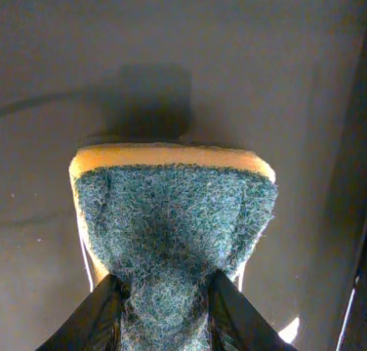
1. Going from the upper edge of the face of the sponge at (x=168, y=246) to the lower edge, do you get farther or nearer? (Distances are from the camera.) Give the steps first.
Normal (right, down, forward): [0.09, 0.22, -0.97]
Result: farther
